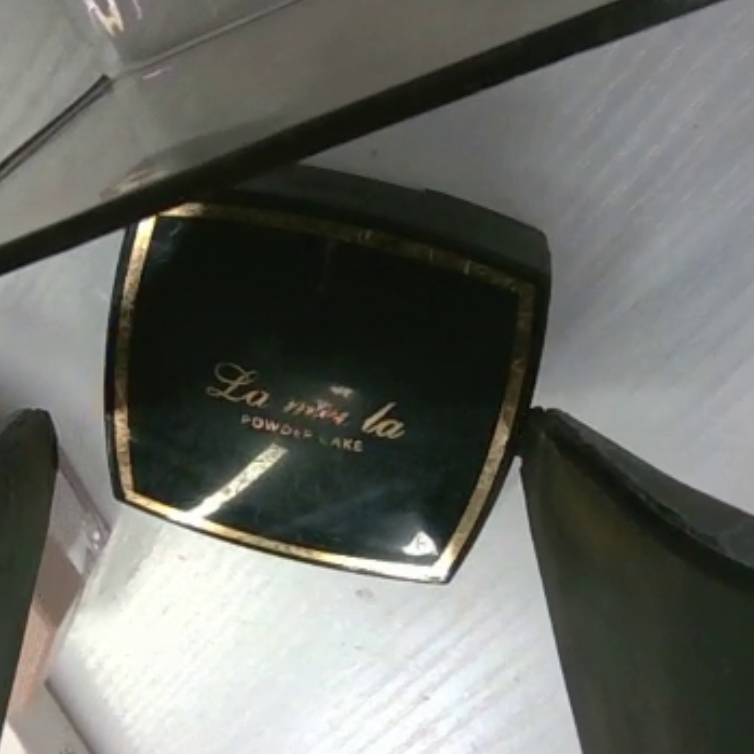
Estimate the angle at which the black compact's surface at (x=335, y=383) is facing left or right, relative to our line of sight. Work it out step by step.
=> Normal (right, down, forward): [-0.10, 0.49, -0.86]
Result: 9 deg left
